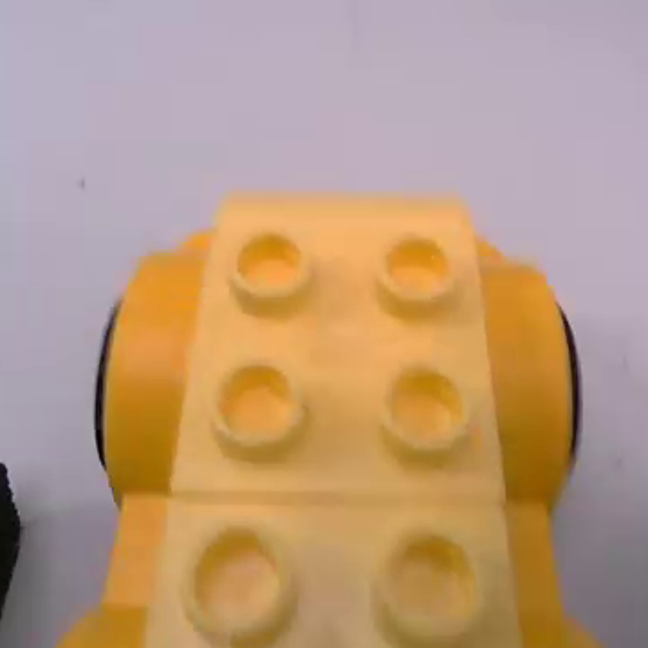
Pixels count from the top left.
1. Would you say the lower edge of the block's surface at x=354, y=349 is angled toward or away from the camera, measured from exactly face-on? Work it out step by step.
Normal (right, down, forward): (0.00, -0.48, -0.88)
Result: Toward.
